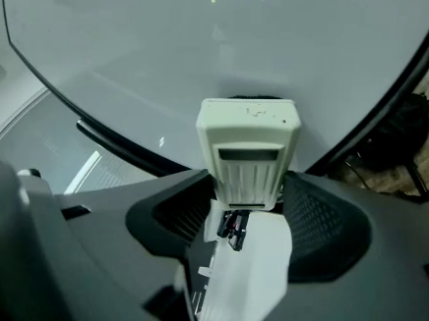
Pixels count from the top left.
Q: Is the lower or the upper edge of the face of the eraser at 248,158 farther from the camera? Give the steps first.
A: Normal (right, down, forward): x=-0.18, y=0.75, z=-0.64
Result: Lower.
